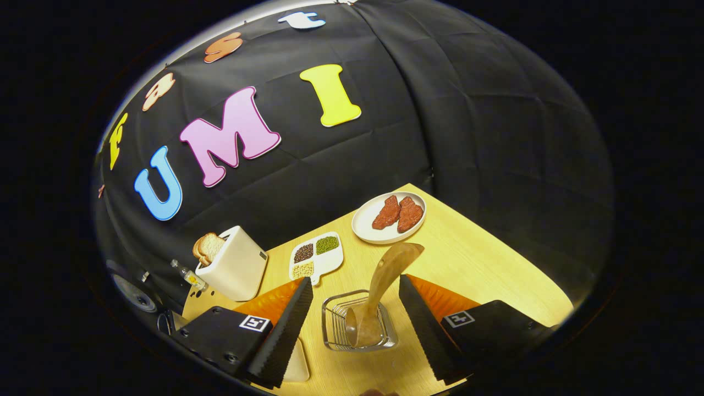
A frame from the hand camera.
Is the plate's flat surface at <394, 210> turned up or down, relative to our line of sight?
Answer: Up
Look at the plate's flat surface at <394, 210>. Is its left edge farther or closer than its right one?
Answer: Farther
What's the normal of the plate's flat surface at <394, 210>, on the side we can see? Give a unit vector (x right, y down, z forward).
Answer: [-0.50, -0.73, -0.47]
